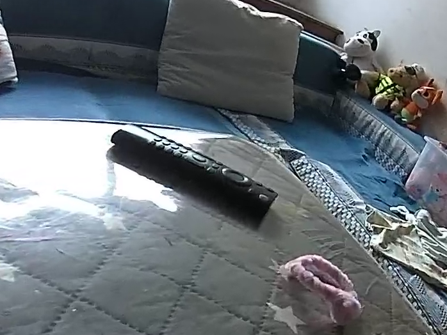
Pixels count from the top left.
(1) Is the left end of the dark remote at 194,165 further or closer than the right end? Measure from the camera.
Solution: Further.
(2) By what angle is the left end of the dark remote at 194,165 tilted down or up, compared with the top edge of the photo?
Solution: 25 degrees up.
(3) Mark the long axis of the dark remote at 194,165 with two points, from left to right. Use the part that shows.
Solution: 115,130 and 272,203
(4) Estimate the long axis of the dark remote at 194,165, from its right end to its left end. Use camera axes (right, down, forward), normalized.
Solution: (-0.88, -0.44, 0.15)
